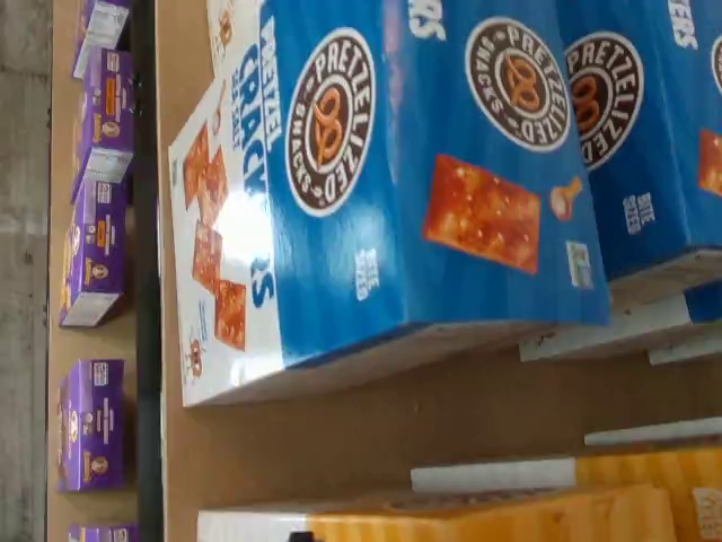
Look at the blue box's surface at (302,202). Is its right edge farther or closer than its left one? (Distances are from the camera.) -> Closer.
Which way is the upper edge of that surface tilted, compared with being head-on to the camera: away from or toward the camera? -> Away.
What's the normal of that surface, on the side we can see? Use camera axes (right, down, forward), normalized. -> (-0.86, -0.07, -0.51)
